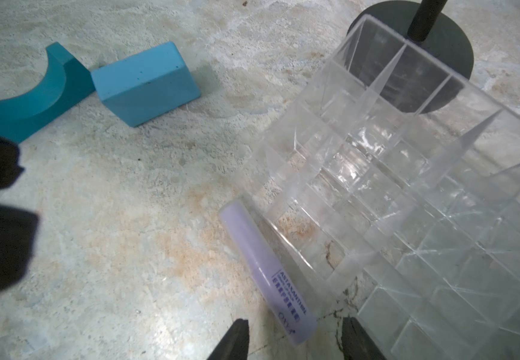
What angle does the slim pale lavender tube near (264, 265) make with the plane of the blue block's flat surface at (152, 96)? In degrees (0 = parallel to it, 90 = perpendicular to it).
69 degrees

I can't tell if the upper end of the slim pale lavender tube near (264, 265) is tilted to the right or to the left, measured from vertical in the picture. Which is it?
Left

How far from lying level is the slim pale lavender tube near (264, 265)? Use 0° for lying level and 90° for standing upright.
0 degrees

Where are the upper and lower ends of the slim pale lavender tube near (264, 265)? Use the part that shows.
(228, 202) and (307, 339)

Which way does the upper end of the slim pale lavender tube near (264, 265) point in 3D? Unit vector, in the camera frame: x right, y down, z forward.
x=-0.53, y=-0.81, z=0.26

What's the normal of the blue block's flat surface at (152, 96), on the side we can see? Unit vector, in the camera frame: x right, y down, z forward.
x=0.39, y=0.71, z=-0.58

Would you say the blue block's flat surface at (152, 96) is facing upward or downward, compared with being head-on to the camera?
Down

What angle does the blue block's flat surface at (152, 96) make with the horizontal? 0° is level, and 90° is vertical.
70 degrees

